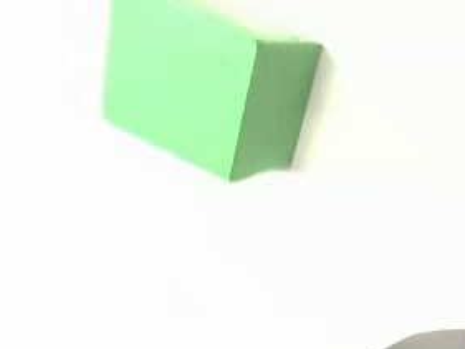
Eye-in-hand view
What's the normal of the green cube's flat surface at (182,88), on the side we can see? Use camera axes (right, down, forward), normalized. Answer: x=-0.51, y=0.20, z=-0.84
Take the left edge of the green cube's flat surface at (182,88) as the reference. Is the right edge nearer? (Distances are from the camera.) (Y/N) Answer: Y
